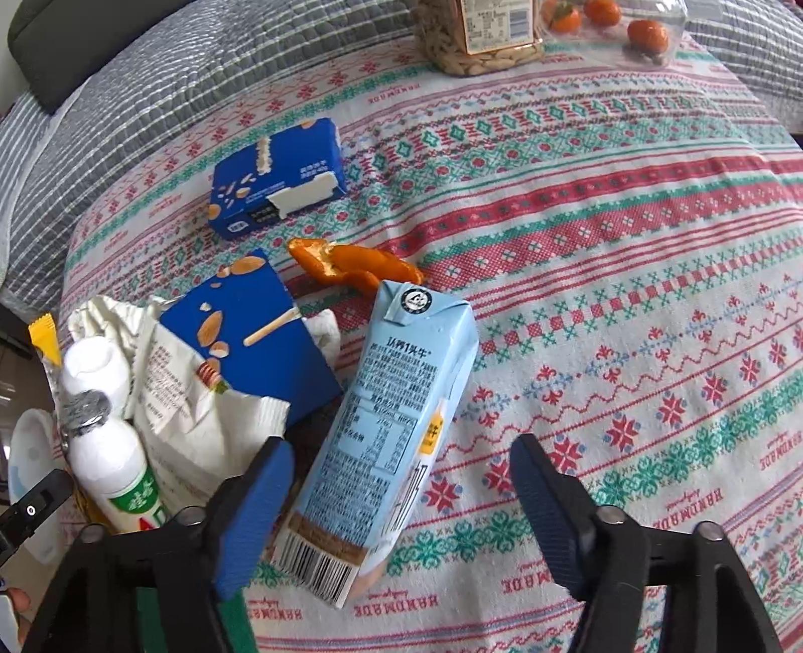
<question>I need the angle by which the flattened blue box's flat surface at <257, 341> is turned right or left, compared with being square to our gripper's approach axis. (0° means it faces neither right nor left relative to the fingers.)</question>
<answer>Left by 4°</answer>
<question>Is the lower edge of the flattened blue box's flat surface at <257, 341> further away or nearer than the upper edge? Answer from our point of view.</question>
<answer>Nearer</answer>
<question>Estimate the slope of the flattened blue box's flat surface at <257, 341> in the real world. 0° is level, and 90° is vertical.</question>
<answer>12°</answer>
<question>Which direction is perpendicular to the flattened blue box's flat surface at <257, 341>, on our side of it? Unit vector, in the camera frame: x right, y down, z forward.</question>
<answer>x=-0.05, y=-0.47, z=-0.88</answer>
